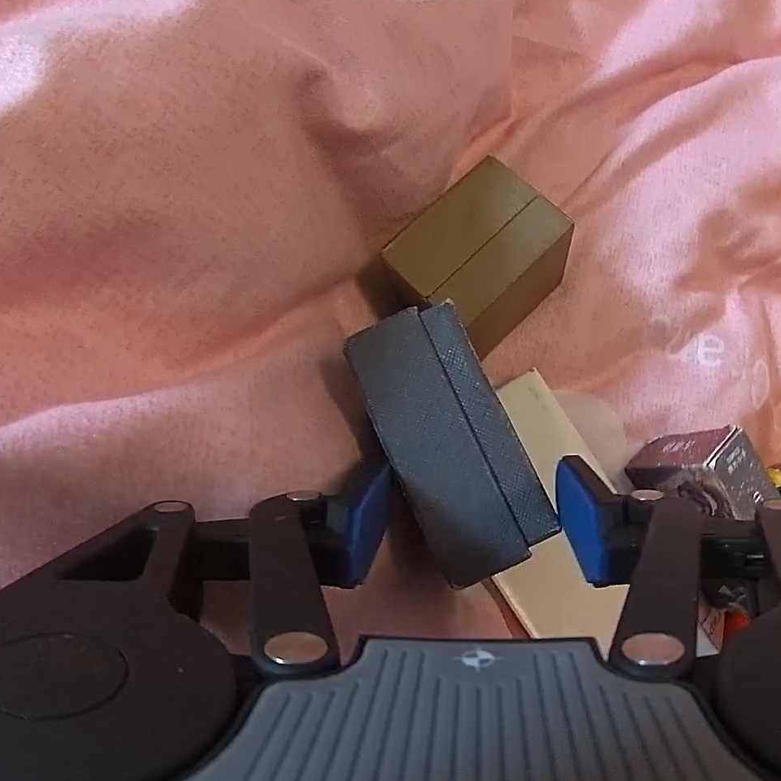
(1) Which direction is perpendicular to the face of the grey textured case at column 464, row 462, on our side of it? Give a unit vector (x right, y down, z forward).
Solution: [-0.25, -0.21, -0.95]
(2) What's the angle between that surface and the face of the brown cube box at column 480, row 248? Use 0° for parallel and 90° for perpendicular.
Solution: 5 deg
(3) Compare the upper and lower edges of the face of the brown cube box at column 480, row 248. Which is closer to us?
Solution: Lower
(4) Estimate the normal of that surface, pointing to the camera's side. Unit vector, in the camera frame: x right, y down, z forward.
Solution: [-0.16, -0.19, -0.97]
